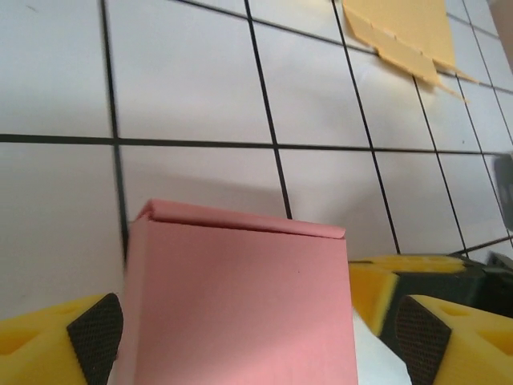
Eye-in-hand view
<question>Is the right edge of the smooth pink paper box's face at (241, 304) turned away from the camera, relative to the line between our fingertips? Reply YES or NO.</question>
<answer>YES</answer>
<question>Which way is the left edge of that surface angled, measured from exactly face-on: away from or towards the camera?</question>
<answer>towards the camera</answer>
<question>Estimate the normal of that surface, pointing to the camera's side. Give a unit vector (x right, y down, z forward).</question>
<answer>(0.52, -0.25, -0.82)</answer>
